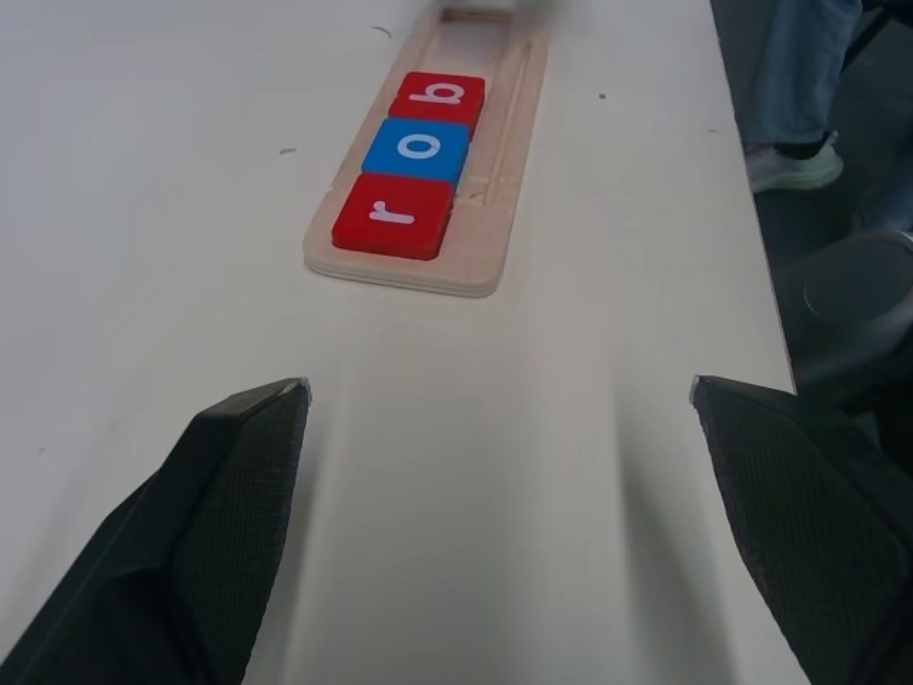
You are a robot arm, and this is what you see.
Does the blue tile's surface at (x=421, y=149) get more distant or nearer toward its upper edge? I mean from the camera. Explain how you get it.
Normal (right, down, forward): [0.01, -0.56, -0.83]
Result: more distant
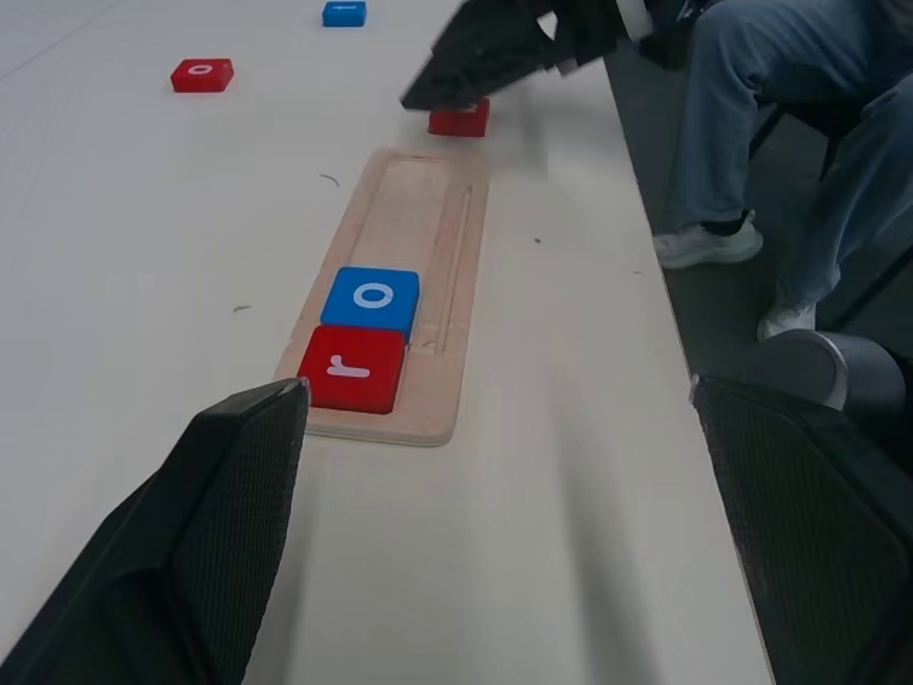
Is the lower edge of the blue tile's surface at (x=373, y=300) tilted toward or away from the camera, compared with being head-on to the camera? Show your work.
Normal (right, down, forward): [0.05, -0.68, -0.74]
Result: toward the camera
